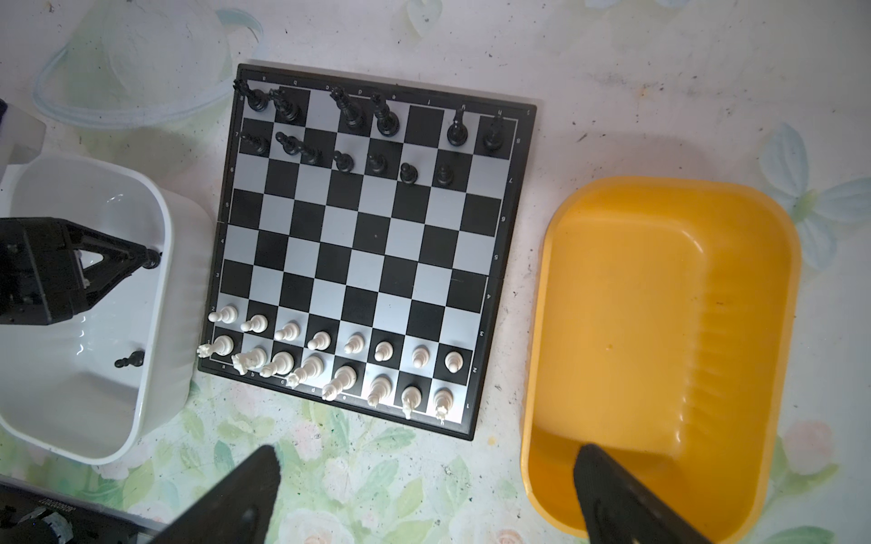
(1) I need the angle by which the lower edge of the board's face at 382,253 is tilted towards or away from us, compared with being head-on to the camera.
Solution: 3 deg towards us
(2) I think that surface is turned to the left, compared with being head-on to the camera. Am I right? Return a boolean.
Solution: true
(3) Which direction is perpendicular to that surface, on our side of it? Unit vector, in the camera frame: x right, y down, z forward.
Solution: x=-0.09, y=0.00, z=-1.00
